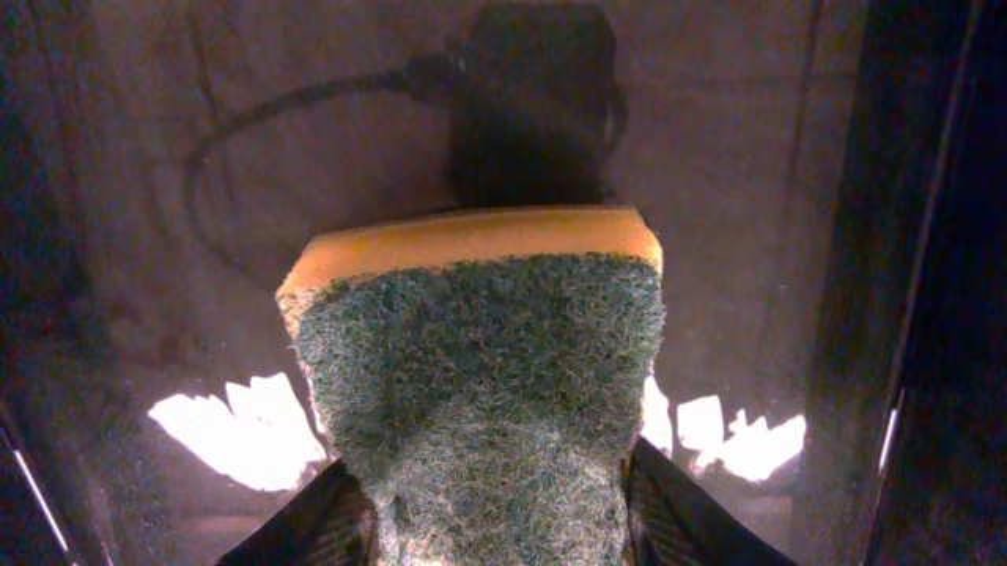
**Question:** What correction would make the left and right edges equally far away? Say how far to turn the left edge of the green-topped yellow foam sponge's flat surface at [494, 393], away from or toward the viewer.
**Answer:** turn it toward the viewer by 1 deg

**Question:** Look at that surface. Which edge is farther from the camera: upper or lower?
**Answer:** lower

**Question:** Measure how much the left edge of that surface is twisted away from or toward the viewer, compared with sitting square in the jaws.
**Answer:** 0 deg

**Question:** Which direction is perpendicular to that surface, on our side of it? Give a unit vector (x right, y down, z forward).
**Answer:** x=0.00, y=0.33, z=-0.94

